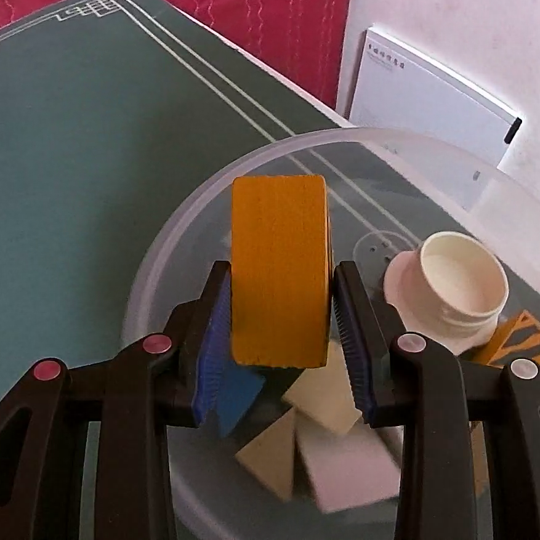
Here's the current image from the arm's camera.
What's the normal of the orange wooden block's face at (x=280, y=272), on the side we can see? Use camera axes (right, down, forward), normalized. [-0.17, 0.05, -0.98]
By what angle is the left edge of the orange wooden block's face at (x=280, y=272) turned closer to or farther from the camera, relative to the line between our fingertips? 8° farther from the camera
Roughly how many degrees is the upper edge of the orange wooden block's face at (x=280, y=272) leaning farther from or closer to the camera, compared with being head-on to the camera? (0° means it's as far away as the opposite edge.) 3° closer to the camera
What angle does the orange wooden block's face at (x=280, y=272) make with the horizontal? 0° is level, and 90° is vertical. 31°
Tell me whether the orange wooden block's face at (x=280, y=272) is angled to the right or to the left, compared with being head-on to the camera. To the left
